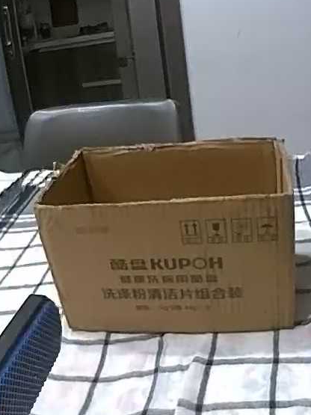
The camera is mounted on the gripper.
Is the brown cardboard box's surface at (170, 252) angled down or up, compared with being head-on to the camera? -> down
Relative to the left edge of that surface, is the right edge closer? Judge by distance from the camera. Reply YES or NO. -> YES
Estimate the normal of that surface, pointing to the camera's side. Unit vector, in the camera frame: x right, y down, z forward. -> (-0.18, 0.48, -0.86)
